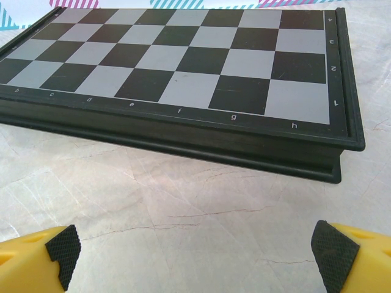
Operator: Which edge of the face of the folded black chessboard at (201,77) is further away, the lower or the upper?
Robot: The upper edge.
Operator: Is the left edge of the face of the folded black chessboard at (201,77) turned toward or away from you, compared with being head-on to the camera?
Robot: Away from me.
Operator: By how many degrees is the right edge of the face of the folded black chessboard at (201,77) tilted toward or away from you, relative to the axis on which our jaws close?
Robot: Toward me by 6 deg.
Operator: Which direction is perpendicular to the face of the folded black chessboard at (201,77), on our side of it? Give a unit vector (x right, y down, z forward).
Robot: x=-0.11, y=-0.61, z=-0.79
